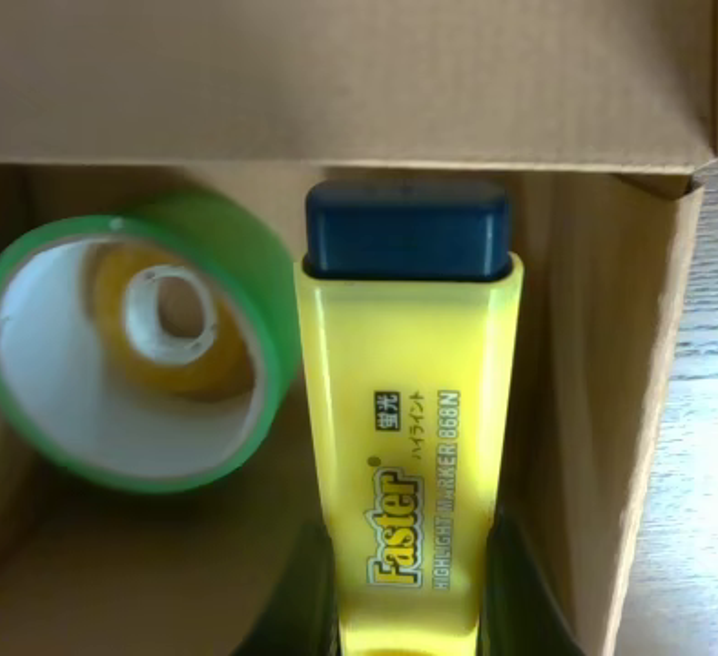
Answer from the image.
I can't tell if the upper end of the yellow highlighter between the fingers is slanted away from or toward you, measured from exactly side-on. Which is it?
toward

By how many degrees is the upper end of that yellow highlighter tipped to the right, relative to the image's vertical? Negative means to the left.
0

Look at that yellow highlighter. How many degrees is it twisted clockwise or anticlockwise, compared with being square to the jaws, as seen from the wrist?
0°

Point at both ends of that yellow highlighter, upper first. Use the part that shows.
412,182 and 408,655

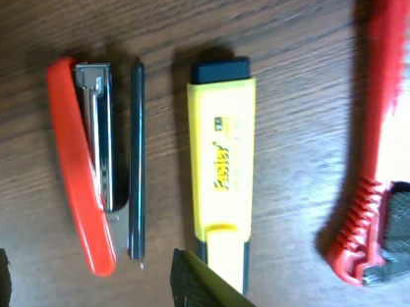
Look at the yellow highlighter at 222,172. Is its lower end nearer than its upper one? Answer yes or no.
no

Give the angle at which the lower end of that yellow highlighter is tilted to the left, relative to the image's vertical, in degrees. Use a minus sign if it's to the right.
-1

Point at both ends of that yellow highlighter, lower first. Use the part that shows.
224,290 and 220,60

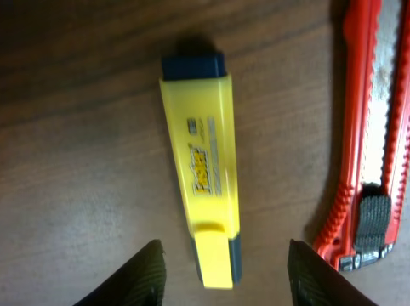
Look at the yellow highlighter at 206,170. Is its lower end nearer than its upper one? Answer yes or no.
no

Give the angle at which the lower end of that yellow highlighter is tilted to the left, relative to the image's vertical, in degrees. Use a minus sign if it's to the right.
-7

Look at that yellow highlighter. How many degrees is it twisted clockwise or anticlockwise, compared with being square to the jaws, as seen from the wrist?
anticlockwise by 4°

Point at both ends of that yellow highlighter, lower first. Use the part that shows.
220,290 and 192,54

